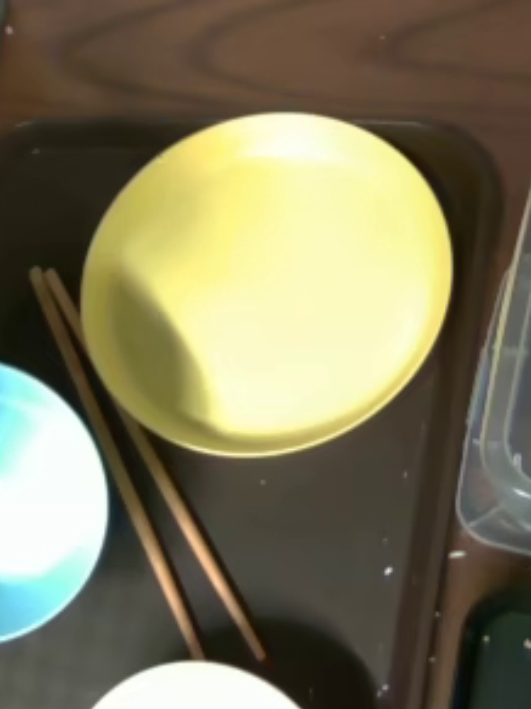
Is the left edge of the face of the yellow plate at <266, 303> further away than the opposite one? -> Yes
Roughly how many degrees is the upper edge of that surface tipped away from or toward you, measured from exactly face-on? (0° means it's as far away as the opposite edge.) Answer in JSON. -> {"direction": "away", "degrees": 23}
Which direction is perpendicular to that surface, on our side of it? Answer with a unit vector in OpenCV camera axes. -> [-0.16, -0.33, -0.93]
